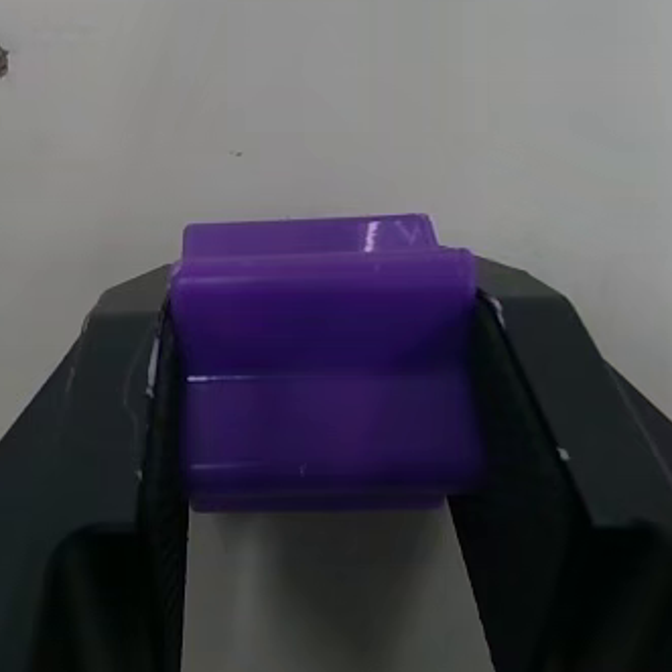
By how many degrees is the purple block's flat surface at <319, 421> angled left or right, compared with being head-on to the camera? 1 degree right
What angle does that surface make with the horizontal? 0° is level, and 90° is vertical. 2 degrees
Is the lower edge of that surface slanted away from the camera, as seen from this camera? no
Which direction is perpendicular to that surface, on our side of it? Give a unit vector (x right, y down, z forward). [0.03, -0.35, -0.94]
